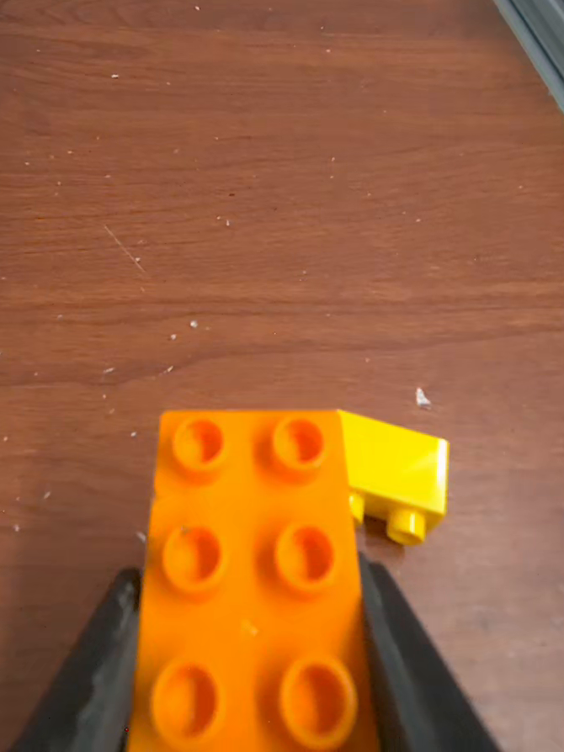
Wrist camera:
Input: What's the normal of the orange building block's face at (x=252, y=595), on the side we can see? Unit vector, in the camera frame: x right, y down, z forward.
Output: x=-0.03, y=-0.51, z=-0.86
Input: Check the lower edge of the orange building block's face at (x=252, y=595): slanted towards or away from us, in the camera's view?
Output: Towards us.
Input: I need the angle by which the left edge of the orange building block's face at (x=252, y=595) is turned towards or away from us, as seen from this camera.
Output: 4° away from us.
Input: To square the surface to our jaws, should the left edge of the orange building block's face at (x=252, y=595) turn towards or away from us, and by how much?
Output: Turn it 4° towards us.
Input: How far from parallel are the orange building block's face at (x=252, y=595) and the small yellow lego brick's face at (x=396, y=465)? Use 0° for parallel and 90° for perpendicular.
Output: 18°.
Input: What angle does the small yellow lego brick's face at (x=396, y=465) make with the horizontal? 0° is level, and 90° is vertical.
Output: 10°.
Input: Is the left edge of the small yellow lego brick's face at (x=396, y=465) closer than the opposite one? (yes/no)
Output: Yes.
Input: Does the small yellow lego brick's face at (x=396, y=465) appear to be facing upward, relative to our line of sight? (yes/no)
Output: Yes.
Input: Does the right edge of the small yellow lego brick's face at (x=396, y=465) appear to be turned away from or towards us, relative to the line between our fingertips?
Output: Away from us.
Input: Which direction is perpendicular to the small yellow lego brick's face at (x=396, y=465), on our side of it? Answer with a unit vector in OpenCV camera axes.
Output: x=0.25, y=-0.39, z=-0.88
